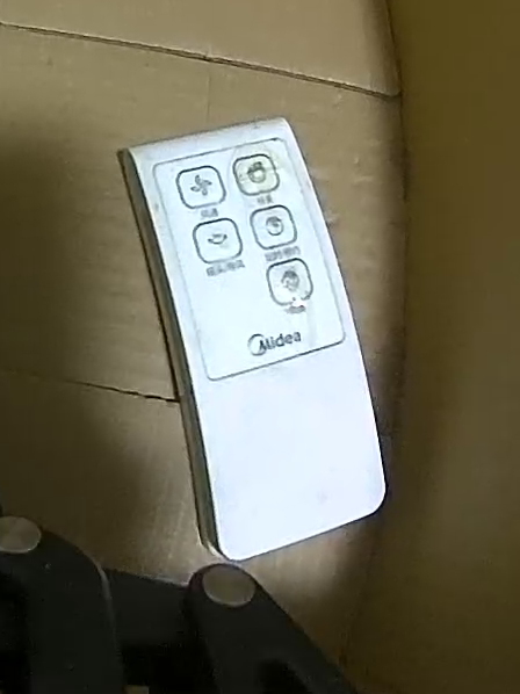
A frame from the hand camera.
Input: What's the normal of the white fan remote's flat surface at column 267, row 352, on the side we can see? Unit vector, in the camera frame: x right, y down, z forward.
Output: x=0.39, y=-0.20, z=-0.90
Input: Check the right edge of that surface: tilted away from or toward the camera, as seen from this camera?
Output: Away.
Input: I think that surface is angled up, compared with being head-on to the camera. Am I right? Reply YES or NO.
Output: YES
